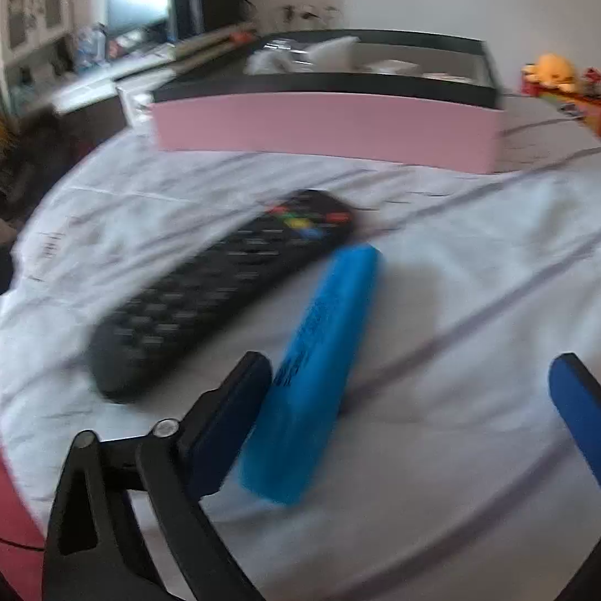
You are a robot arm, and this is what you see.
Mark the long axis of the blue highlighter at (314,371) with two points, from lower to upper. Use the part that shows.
(266,498) and (367,244)
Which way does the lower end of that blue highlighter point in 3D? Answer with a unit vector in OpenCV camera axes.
(-0.39, 0.73, -0.56)
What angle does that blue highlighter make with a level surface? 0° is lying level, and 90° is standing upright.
2°
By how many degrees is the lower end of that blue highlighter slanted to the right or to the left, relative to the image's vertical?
22° to the left
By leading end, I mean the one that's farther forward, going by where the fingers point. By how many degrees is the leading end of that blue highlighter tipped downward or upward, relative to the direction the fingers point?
27° upward
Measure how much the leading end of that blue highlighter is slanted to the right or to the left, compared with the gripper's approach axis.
12° to the right
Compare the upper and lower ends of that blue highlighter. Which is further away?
the upper end
